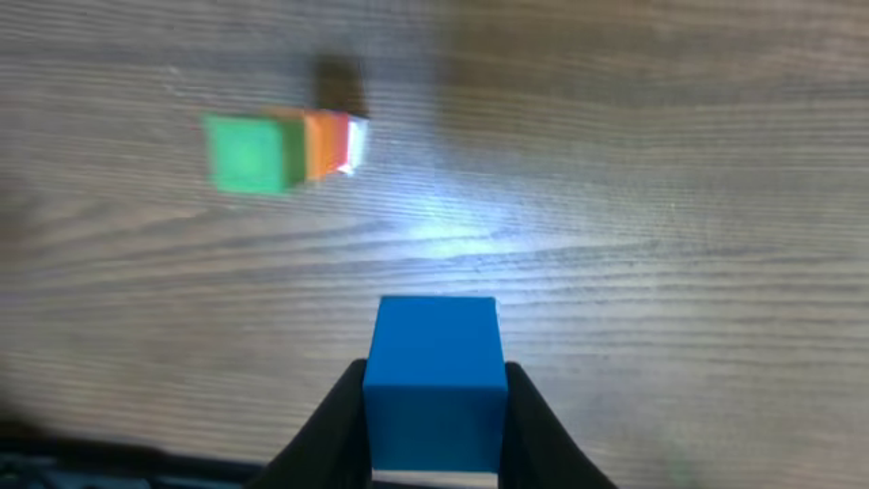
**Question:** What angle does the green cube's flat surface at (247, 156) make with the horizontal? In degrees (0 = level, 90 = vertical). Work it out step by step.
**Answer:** Normal (right, down, forward): x=-0.05, y=0.28, z=-0.96
Up: x=-0.10, y=0.32, z=-0.94
Result: 4°

